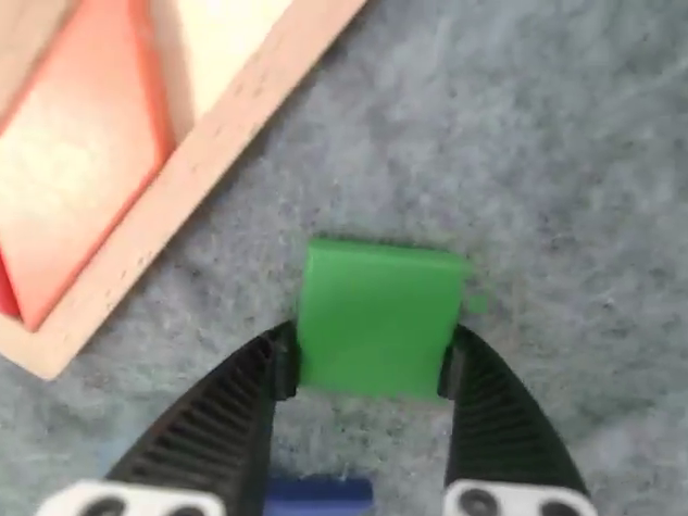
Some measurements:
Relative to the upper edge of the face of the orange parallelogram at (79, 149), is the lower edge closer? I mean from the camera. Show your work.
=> Normal (right, down, forward): (0.04, 0.35, -0.93)
Result: no
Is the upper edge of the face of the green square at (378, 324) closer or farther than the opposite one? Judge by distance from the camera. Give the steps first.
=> Normal (right, down, forward): (0.00, 0.38, -0.92)
Result: closer
